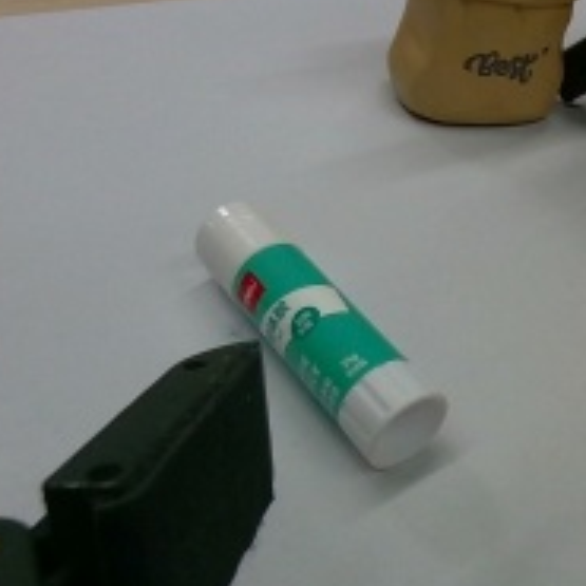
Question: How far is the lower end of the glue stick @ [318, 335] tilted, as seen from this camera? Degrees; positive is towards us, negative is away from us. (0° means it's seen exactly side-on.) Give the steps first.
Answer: Ends: lower [419, 451]; upper [212, 213]
Axis, upper to lower (right, down, forward): (0.49, 0.57, -0.65)
Result: 39

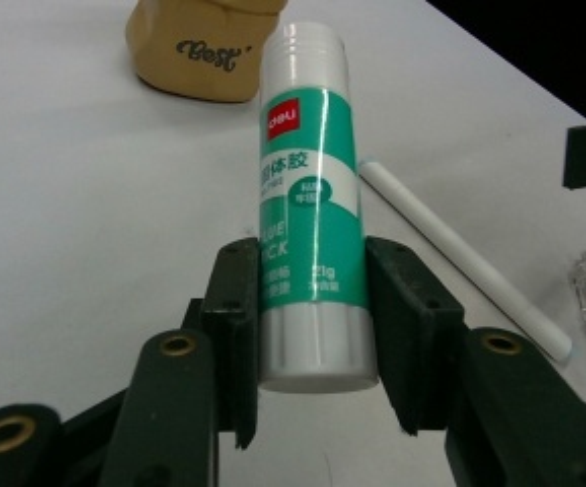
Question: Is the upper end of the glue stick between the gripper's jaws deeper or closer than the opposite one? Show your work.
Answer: Ends: upper [302, 22]; lower [314, 392]
Axis, lower to upper (right, down, forward): (-0.01, -0.92, 0.40)
Result: Deeper.

